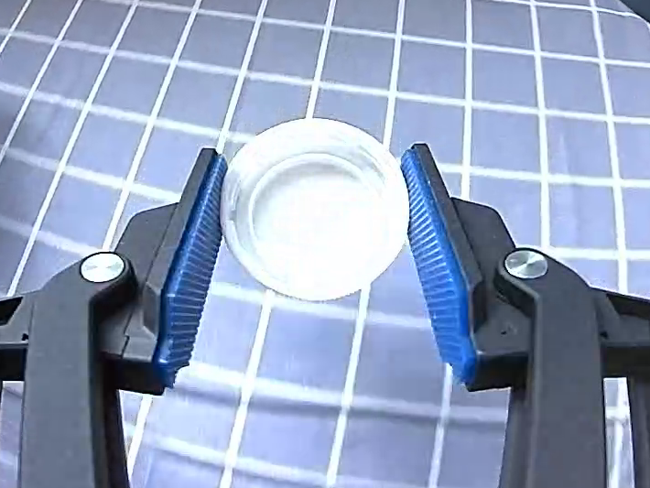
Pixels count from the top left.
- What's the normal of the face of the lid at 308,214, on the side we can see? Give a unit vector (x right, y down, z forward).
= [-0.02, -0.17, -0.98]
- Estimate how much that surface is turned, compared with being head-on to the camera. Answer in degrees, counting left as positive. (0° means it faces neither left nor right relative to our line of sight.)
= 3
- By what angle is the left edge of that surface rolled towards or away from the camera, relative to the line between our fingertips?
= away by 3°
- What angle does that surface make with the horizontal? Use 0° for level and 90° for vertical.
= 8°
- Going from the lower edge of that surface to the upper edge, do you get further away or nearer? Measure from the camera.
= further away
